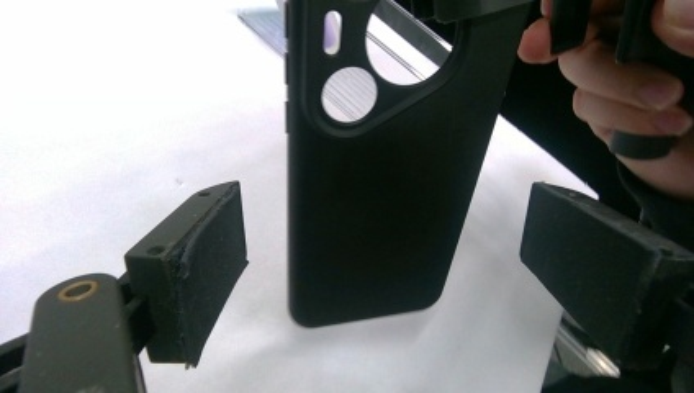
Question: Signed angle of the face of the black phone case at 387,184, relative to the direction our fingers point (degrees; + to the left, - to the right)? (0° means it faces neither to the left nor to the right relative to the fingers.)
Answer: -15

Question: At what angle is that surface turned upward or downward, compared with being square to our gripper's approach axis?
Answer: 17° down

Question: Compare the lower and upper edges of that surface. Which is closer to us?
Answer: upper

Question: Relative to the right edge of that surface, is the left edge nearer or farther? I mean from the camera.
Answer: nearer

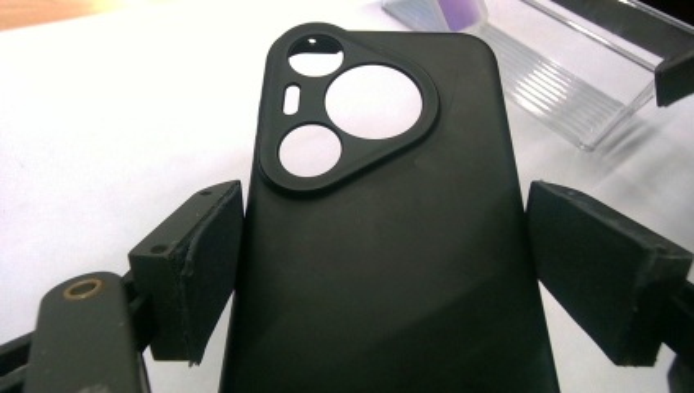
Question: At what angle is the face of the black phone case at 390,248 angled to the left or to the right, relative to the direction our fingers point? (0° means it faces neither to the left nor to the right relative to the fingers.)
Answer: 0°

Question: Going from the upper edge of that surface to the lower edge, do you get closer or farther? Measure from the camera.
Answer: closer

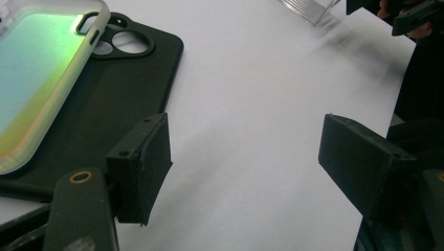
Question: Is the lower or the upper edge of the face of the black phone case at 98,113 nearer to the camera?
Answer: lower

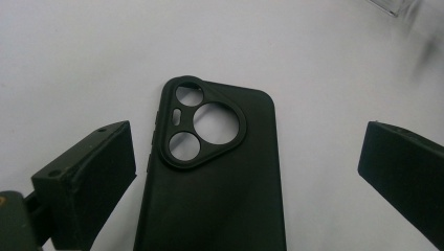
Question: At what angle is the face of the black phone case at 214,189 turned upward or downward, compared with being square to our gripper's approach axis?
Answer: 44° up

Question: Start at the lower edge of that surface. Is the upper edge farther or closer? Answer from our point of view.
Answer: farther

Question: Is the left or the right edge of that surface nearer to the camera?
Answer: left

